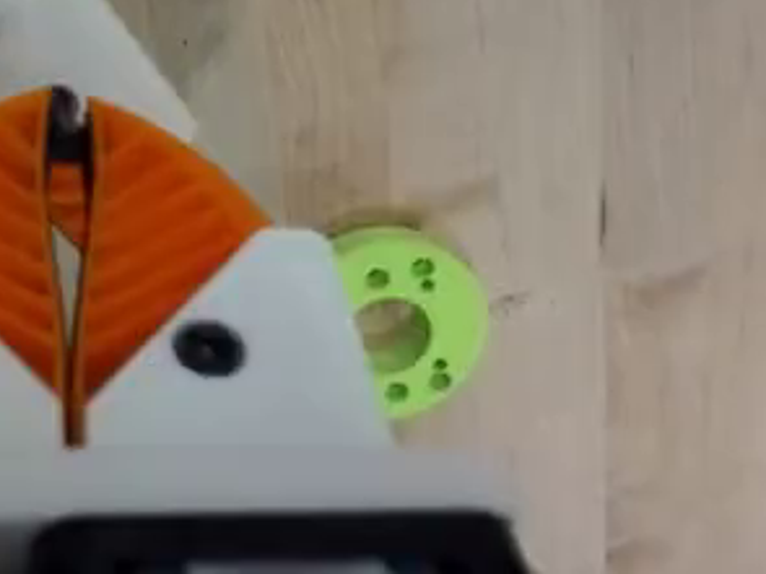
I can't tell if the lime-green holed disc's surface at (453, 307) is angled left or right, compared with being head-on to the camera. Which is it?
Right.

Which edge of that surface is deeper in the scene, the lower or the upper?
Lower.

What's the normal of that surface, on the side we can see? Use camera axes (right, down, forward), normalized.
[0.35, 0.45, -0.82]

